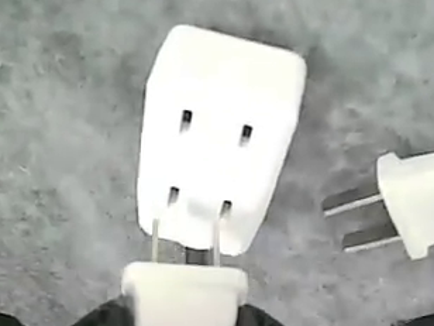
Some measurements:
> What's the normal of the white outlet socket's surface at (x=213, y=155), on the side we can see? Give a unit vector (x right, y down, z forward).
(-0.18, 0.51, -0.84)
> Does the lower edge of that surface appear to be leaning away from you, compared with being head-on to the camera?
yes
